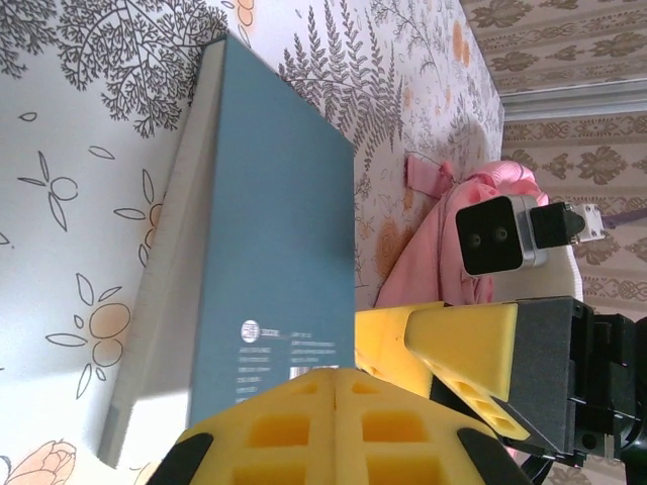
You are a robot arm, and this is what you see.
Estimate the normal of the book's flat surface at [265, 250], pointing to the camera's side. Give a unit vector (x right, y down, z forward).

x=0.83, y=-0.11, z=-0.54

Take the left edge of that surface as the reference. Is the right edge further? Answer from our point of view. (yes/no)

Yes

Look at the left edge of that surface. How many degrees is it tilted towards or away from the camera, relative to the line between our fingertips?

58 degrees towards

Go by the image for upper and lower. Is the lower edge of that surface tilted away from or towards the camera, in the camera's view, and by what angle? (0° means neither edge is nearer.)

9 degrees towards

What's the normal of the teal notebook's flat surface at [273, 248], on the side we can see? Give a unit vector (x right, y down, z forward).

x=0.83, y=-0.11, z=-0.54

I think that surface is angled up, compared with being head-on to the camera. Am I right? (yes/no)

Yes

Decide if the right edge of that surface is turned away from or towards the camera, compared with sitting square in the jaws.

Away

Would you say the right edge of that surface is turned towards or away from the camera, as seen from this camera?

Away

